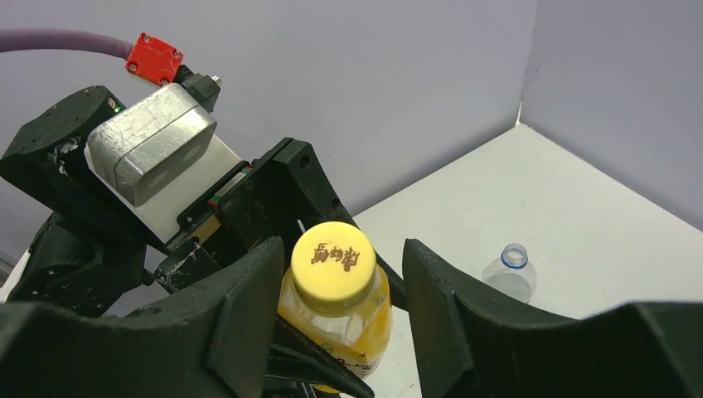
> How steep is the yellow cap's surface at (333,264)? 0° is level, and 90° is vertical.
16 deg
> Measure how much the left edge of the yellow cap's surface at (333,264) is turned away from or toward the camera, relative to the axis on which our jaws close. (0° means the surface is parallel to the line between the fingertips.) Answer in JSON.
{"direction": "away", "degrees": 1}
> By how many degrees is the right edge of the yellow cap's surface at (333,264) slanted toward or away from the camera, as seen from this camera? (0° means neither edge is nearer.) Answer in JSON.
{"direction": "toward", "degrees": 3}
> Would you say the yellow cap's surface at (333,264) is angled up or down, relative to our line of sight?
up
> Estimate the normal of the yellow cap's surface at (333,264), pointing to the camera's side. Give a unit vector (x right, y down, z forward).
x=-0.01, y=-0.49, z=-0.87
